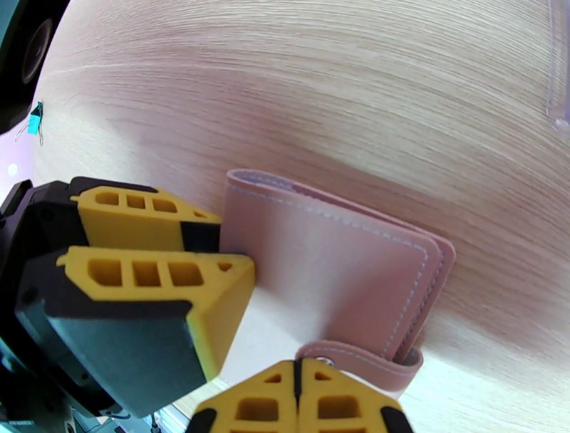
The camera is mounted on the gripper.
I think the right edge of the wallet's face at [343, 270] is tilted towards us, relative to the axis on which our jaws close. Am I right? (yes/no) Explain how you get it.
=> Normal (right, down, forward): x=-0.47, y=0.21, z=-0.86
Line between the fingertips: x=1.00, y=-0.01, z=-0.03
Result: yes
